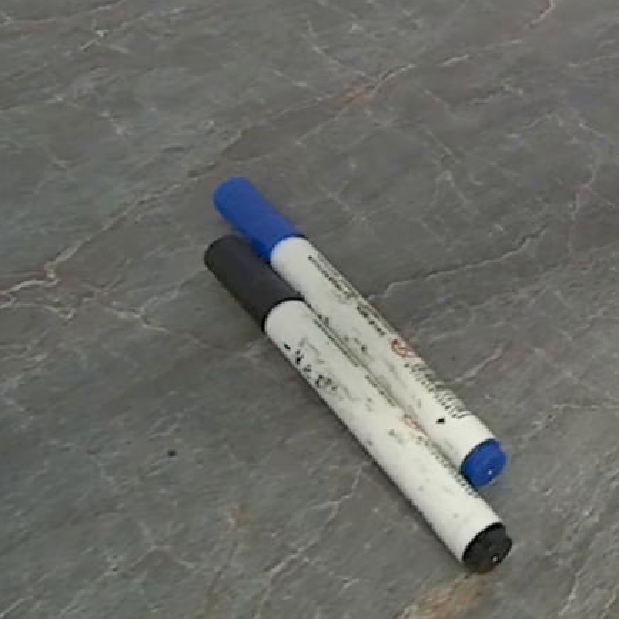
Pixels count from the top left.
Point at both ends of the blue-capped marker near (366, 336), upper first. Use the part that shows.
(224, 182) and (496, 477)
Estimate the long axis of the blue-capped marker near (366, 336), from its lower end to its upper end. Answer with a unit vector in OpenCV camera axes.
x=-0.51, y=-0.59, z=0.63
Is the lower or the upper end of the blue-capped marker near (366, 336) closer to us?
the lower end
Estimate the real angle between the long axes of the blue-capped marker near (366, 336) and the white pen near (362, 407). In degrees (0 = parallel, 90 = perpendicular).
0°
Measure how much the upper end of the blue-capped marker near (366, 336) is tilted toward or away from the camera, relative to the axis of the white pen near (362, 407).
0°
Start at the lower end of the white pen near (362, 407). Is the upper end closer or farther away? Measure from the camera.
farther away
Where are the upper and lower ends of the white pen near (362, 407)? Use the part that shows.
(215, 240) and (499, 562)
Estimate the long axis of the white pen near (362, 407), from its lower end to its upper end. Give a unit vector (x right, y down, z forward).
x=-0.51, y=-0.59, z=0.63
